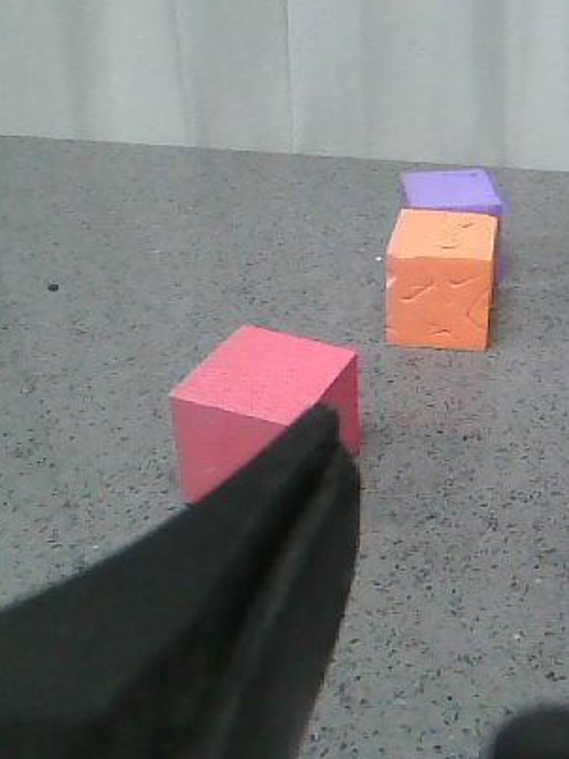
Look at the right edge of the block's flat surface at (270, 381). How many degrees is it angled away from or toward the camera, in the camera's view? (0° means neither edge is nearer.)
8° toward
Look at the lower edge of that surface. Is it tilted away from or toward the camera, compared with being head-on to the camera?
toward
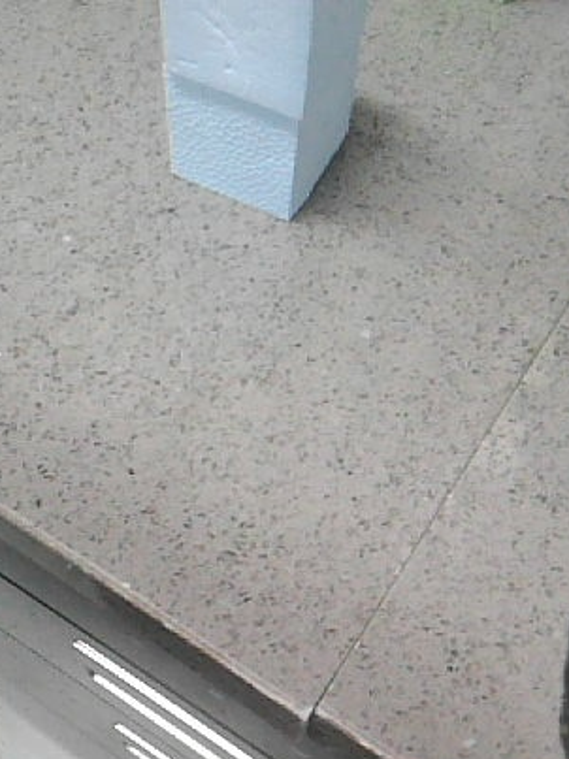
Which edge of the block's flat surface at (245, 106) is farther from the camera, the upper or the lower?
lower
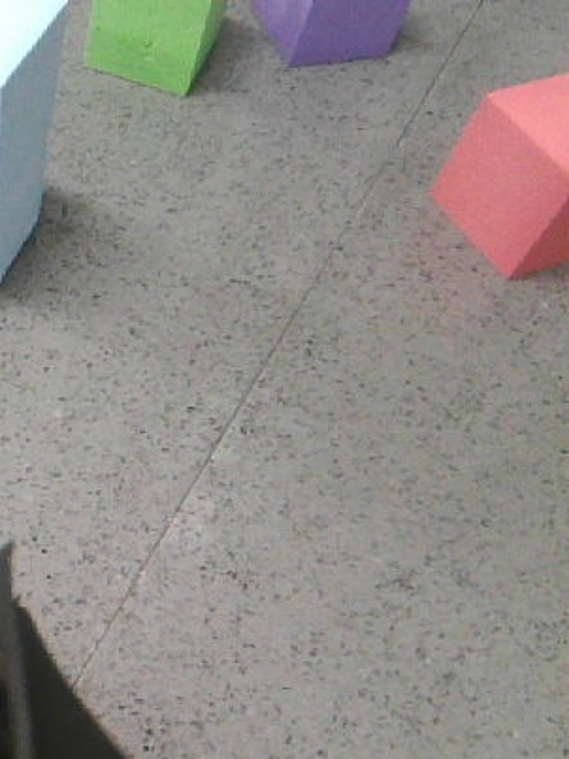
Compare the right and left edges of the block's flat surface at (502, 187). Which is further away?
left
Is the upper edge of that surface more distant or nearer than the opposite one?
nearer
